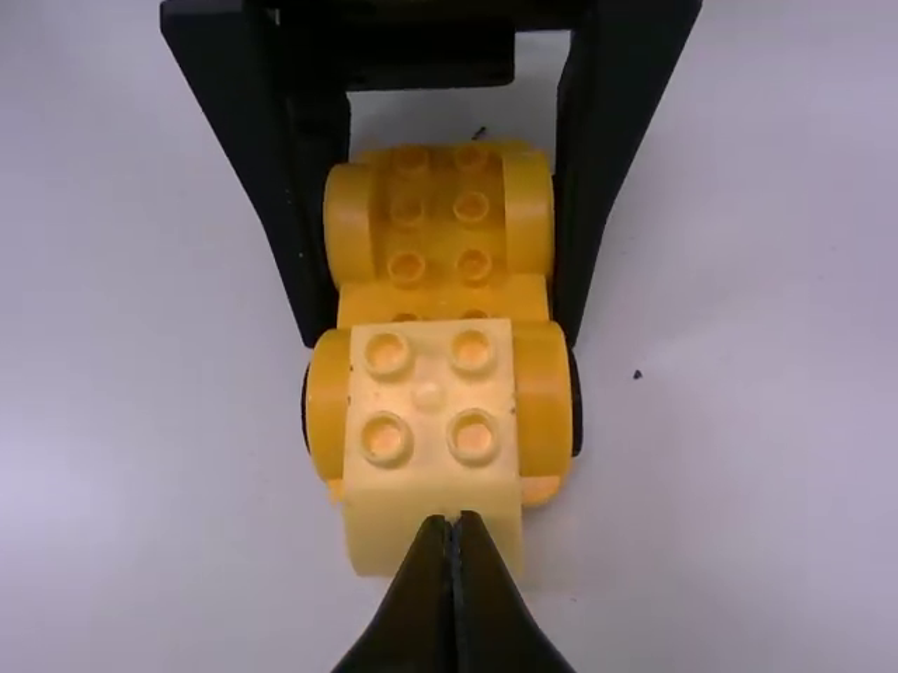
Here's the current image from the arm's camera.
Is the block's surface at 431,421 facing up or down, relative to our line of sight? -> Up.
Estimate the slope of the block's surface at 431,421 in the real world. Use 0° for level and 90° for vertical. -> 3°.
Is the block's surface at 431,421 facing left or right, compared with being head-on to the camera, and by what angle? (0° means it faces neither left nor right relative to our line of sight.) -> Left by 6°.
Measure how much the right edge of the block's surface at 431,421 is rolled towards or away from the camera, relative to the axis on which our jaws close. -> Towards the camera by 3°.
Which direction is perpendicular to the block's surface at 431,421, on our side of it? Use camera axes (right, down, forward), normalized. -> (-0.07, -0.36, -0.93)
